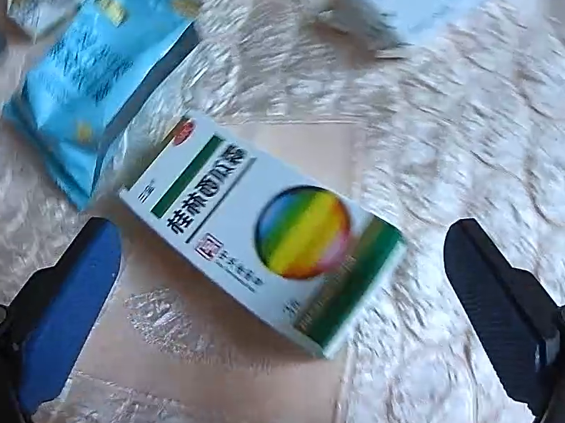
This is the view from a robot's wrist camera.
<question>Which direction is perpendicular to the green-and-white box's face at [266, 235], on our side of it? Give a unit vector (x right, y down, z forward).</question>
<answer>x=-0.24, y=-0.31, z=-0.92</answer>
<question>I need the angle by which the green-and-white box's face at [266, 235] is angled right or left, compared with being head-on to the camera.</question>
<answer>left by 16°</answer>
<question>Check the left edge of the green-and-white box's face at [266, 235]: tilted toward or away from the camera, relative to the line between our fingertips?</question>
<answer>away from the camera</answer>
